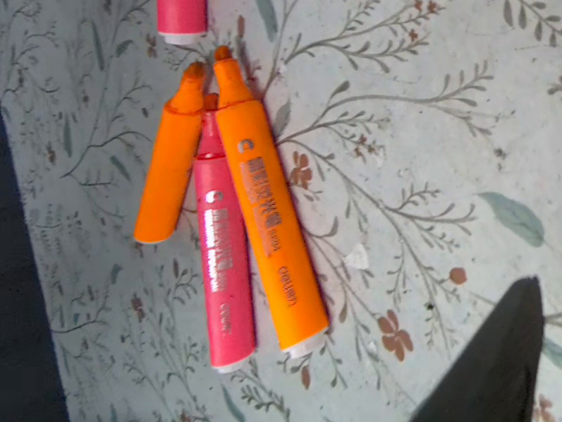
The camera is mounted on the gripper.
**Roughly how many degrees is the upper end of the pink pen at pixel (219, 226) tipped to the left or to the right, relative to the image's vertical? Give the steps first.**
Ends: upper (205, 94); lower (235, 369)
Result: 6° left

